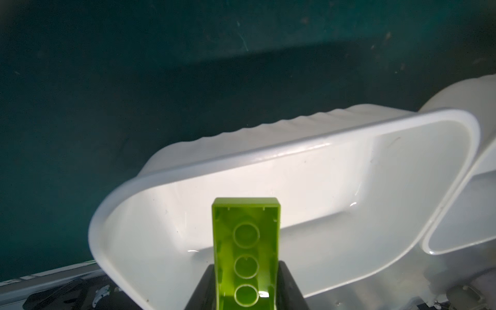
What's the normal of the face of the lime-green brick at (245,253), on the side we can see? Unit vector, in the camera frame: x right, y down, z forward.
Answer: [0.00, 0.02, -1.00]
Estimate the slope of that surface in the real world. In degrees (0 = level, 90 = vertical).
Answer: 30°
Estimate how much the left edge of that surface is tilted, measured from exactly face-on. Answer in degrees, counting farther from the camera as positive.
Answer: 1
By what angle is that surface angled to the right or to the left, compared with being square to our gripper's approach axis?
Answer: 2° to the left
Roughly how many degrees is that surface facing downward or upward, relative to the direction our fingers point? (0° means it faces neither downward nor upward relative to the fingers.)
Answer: 22° upward
